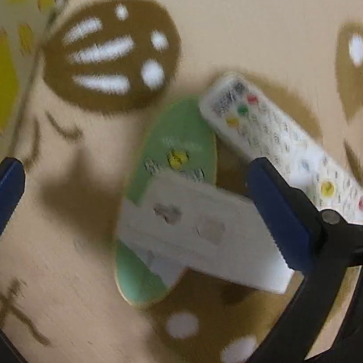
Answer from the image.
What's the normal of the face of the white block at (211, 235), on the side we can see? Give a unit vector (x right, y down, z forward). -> [0.11, -0.08, -0.99]
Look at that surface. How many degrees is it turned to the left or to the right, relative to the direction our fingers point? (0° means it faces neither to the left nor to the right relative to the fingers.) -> 4° to the left
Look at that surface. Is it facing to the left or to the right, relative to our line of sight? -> to the right
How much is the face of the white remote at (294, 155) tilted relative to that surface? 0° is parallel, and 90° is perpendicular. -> 6°
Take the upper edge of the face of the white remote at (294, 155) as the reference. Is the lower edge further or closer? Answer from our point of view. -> closer
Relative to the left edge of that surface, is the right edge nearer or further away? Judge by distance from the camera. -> further away
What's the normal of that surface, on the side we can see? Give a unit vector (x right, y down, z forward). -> [0.08, -0.19, -0.98]
